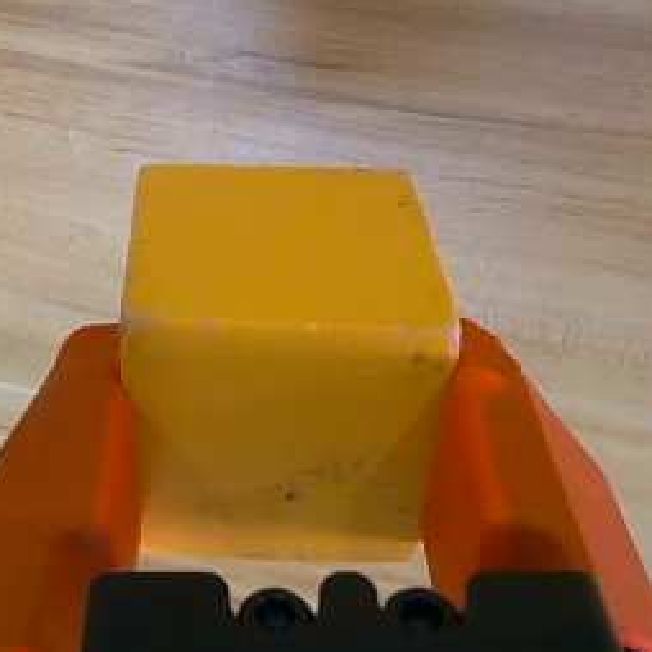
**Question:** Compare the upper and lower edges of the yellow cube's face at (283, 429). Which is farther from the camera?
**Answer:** The lower edge

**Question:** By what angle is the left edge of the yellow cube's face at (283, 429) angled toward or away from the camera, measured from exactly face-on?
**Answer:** 1 deg toward the camera

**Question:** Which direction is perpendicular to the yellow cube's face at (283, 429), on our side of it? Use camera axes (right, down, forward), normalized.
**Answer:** (0.05, 0.58, -0.81)

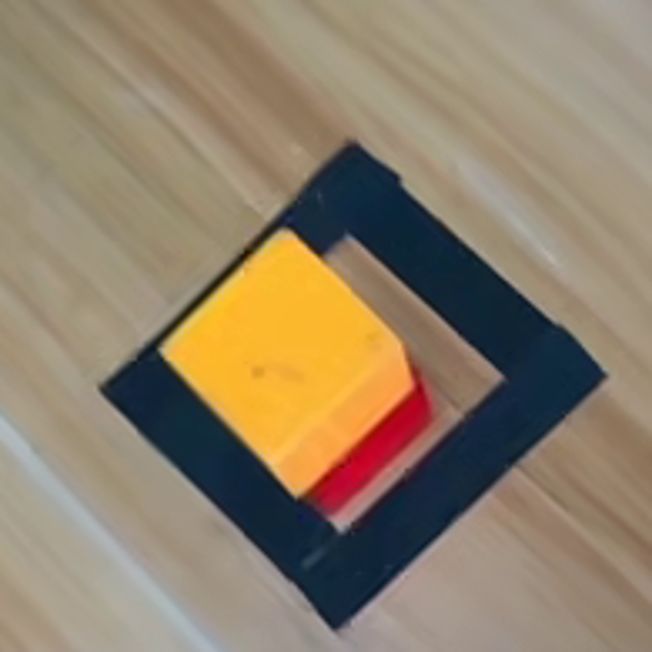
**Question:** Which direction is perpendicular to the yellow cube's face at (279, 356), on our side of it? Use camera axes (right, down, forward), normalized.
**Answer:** (-0.15, -0.37, -0.91)

